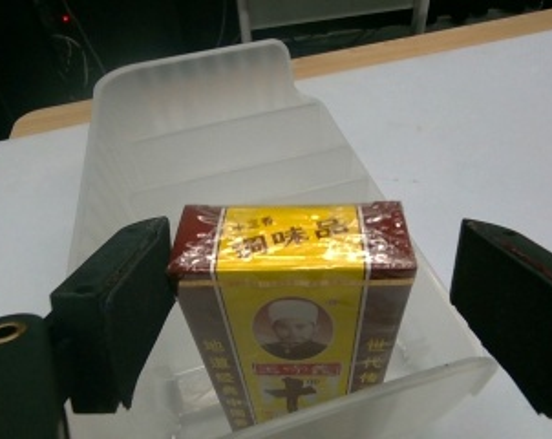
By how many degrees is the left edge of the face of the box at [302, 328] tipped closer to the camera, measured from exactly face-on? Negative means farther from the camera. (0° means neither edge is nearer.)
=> -2
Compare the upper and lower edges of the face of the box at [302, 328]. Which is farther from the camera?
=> Lower
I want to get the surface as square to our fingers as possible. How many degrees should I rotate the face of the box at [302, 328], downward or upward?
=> Turn it 21° up
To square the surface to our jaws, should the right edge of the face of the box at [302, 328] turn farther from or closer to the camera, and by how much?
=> Turn it 4° farther from the camera
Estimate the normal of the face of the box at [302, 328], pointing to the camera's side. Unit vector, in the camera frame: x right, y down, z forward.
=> (-0.06, 0.63, -0.78)
